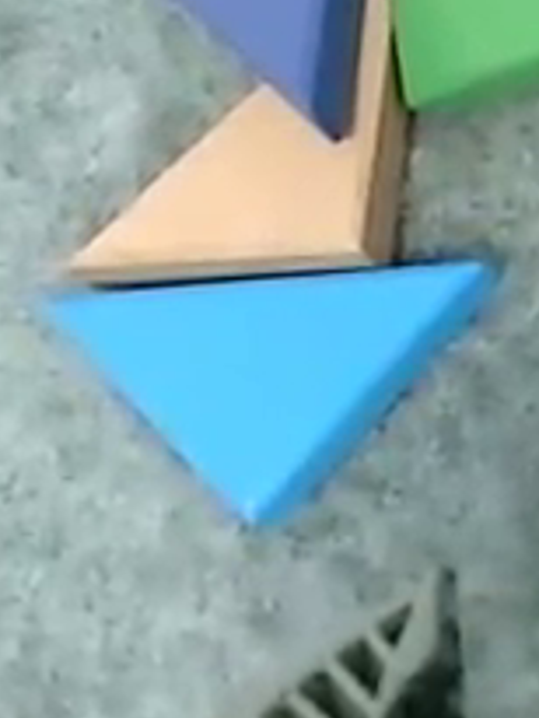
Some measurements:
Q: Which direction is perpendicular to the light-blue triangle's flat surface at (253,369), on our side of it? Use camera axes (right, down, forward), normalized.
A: [-0.43, -0.20, -0.88]
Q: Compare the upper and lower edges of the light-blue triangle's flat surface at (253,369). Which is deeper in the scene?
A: Upper
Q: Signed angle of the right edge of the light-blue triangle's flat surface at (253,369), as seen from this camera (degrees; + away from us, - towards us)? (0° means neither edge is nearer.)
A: -27
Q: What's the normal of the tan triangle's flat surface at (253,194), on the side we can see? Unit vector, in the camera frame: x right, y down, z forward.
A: [-0.54, -0.32, -0.78]
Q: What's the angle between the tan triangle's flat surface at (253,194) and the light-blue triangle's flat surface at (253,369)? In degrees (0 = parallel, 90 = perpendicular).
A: 11°
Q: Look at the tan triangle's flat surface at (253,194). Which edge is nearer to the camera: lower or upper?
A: Lower
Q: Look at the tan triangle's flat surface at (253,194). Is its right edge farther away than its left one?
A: No
